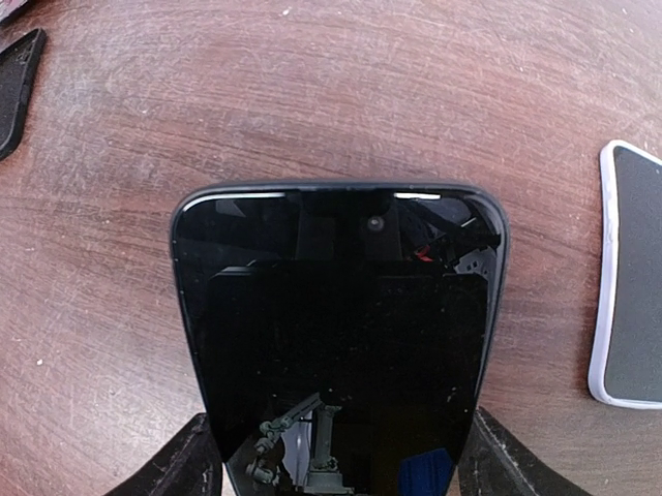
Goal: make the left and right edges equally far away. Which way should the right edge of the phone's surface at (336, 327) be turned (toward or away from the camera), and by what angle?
0°.
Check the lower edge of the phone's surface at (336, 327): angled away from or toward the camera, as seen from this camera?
Away from the camera.
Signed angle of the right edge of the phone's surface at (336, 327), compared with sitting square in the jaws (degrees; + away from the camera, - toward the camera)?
0
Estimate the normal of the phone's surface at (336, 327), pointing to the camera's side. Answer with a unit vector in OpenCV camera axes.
(-0.02, 0.20, -0.98)
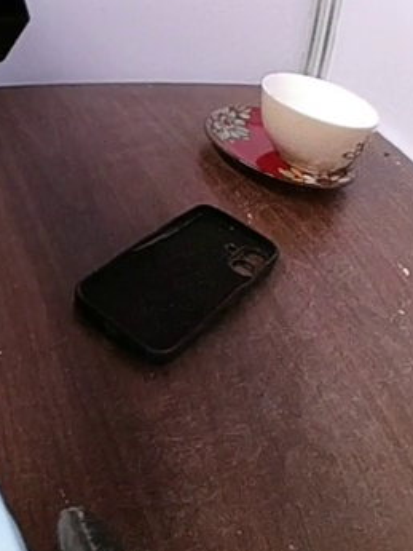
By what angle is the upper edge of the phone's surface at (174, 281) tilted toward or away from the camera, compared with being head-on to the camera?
49° away from the camera.
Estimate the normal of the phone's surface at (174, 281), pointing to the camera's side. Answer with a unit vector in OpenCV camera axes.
(0.26, -0.74, -0.62)
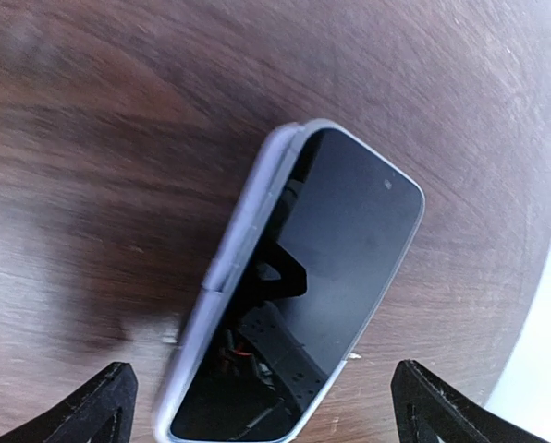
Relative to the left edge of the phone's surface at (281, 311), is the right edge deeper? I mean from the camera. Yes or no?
Yes.
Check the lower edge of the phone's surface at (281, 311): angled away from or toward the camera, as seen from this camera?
Away from the camera.
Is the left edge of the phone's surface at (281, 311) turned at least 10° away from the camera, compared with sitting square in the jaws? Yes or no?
No.
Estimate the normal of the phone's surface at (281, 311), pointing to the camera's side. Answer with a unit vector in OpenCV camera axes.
(0.43, 0.20, -0.88)
